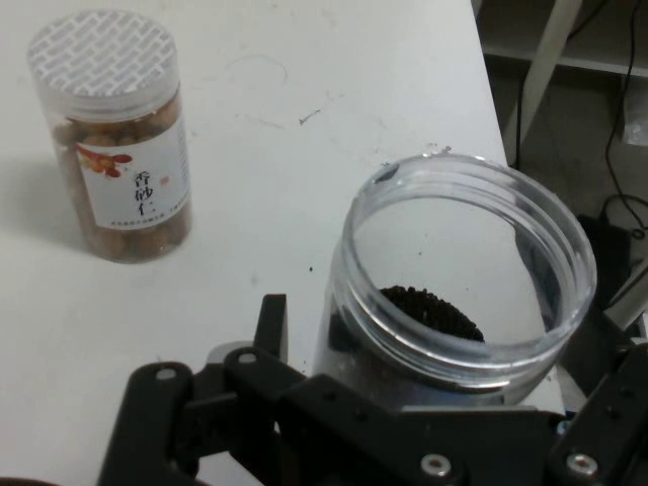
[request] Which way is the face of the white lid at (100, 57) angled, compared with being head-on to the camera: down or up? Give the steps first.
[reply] Normal (right, down, forward): [0.11, -0.61, -0.79]
Result: Up.
